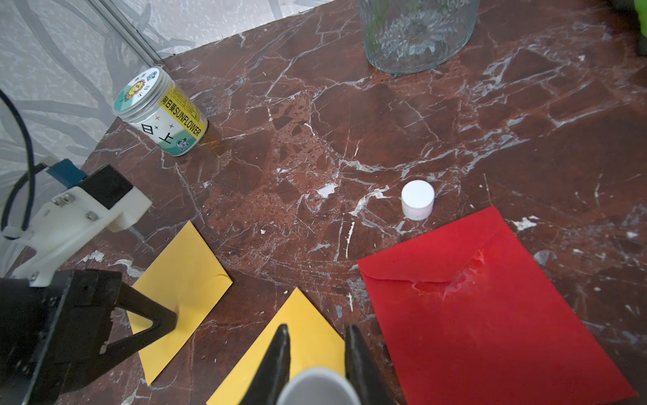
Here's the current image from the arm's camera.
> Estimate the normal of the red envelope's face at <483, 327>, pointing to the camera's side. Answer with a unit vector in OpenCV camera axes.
[-0.29, -0.44, -0.85]
